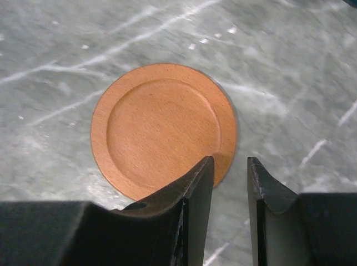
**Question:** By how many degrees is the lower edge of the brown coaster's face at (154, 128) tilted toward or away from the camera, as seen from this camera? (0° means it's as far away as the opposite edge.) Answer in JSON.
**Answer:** {"direction": "toward", "degrees": 2}

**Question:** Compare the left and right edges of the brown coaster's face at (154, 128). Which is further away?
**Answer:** Left.

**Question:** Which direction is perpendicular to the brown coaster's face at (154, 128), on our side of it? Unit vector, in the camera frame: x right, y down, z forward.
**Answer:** x=-0.12, y=-0.01, z=-0.99

